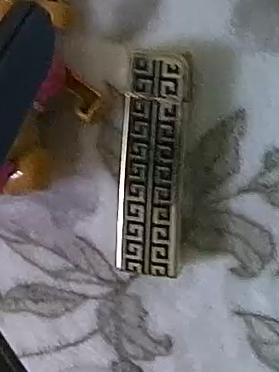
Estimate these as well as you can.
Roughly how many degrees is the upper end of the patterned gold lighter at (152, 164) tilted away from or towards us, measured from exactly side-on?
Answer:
10° towards
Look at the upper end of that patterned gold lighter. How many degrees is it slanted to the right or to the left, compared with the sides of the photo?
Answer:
4° right
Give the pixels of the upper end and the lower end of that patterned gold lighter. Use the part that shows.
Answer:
(161, 51) and (146, 276)
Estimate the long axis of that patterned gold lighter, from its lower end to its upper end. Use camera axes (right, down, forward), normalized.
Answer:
x=0.08, y=-0.97, z=-0.21
